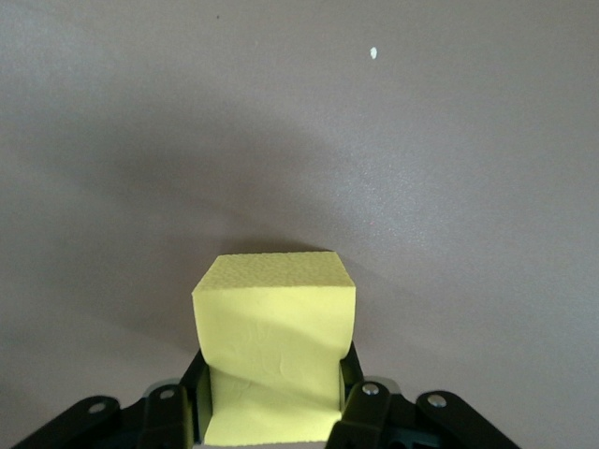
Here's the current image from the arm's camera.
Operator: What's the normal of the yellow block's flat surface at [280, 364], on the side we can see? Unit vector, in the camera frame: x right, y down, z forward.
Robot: (0.04, 0.12, -0.99)
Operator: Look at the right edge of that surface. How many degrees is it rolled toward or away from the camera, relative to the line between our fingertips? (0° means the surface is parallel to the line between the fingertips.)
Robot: Away from the camera by 2 degrees.
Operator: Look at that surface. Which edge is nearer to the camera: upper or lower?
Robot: The upper edge.
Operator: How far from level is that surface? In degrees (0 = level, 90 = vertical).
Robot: 1 degree.
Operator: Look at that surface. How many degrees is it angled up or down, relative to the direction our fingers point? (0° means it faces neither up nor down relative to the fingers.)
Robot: Down by 1 degree.
